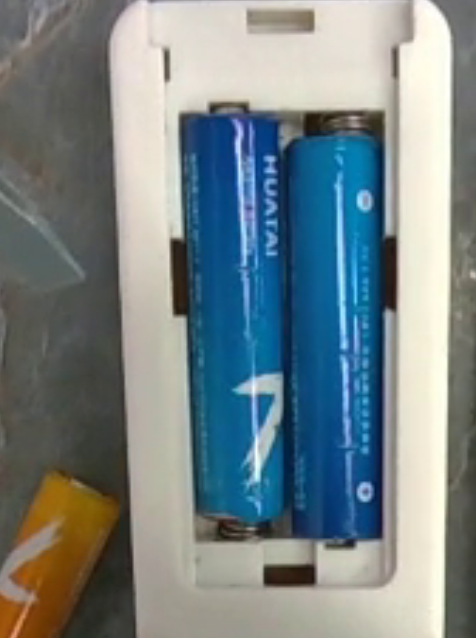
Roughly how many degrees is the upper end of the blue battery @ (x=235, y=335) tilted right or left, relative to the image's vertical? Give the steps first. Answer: Ends: upper (x=228, y=114); lower (x=241, y=537)
Result: left by 2 degrees
